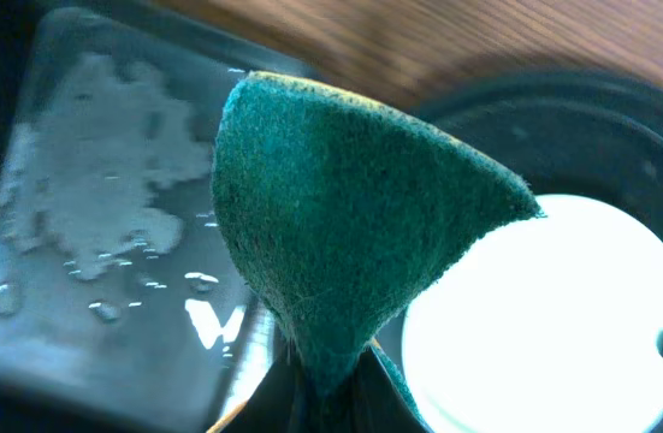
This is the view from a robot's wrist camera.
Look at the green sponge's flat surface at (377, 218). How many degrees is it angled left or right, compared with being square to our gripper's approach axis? Right by 2°.
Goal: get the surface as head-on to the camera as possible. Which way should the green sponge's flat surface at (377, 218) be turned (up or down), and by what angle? Turn it up by 7°.
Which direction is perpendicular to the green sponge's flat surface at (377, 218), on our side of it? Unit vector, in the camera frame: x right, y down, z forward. (0.04, 0.11, -0.99)
